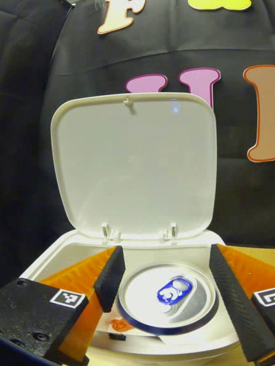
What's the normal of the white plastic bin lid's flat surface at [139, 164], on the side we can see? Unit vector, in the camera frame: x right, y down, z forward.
(-0.11, 0.37, -0.92)

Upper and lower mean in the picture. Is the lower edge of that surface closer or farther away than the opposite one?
farther away

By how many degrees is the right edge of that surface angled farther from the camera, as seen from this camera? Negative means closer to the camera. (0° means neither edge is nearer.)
-6

